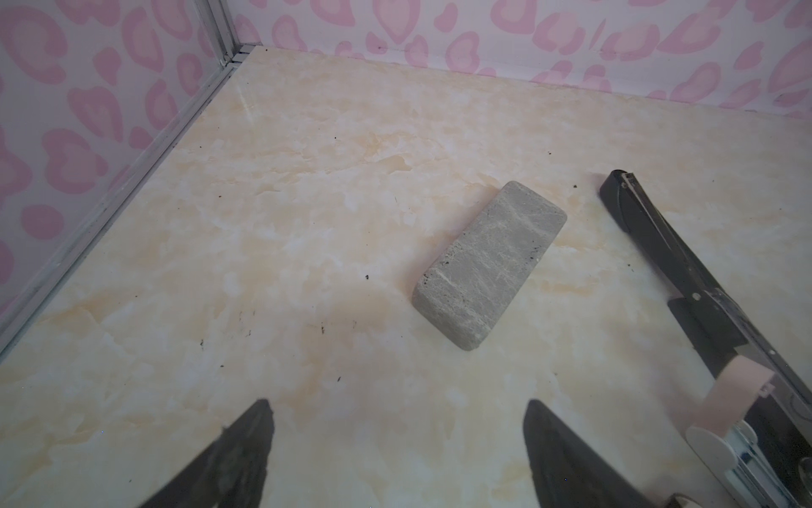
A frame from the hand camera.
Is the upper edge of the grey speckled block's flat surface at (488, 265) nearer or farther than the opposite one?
farther
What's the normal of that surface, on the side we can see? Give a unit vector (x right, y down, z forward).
(0.09, -0.53, -0.85)
